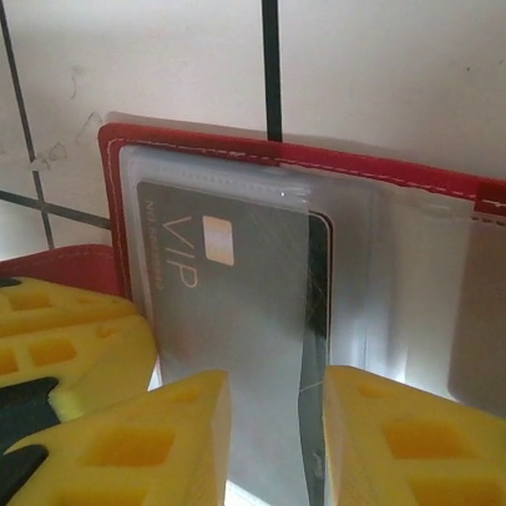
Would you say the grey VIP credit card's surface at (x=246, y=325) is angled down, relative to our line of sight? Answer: yes
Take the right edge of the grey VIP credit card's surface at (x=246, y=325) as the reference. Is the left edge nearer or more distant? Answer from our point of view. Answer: more distant
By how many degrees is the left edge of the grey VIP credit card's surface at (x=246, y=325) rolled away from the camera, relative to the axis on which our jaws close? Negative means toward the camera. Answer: 35
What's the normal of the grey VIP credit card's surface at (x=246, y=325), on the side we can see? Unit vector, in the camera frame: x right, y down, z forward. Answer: (-0.59, 0.35, -0.73)
